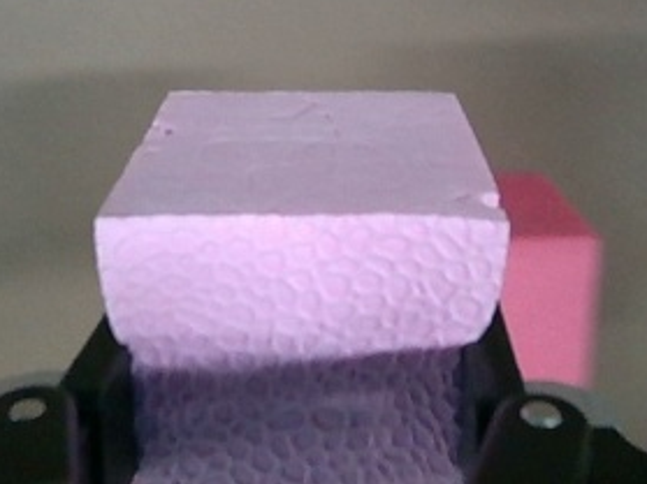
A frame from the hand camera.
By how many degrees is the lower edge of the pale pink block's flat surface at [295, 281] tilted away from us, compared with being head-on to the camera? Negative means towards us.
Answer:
25
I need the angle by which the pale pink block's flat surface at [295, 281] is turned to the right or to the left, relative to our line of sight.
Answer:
To the left by 4°
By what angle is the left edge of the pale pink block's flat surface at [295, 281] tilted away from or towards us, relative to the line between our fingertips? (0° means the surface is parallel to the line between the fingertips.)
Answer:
Towards us by 1°
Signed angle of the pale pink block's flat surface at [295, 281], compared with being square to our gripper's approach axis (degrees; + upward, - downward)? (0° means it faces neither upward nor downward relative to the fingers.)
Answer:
-4
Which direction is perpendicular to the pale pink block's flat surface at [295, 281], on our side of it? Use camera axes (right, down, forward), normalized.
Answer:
(-0.03, 0.39, -0.92)
